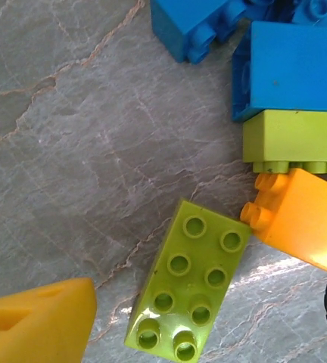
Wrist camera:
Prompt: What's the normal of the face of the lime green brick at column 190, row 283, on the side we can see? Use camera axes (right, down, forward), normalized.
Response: x=0.02, y=0.05, z=-1.00

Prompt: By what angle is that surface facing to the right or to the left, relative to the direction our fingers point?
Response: 11 degrees right

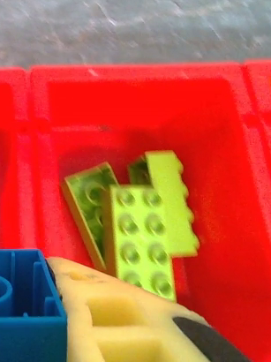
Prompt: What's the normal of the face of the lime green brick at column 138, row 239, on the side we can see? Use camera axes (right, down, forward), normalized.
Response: x=0.39, y=-0.18, z=-0.90

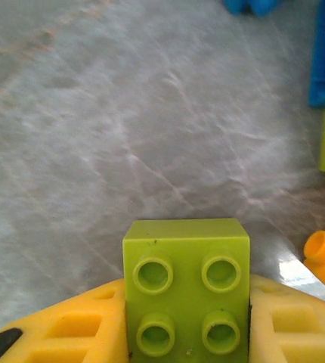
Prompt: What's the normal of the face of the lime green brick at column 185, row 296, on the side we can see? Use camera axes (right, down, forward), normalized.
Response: x=-0.08, y=0.10, z=-0.99

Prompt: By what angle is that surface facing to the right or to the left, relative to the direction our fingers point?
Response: 2 degrees right

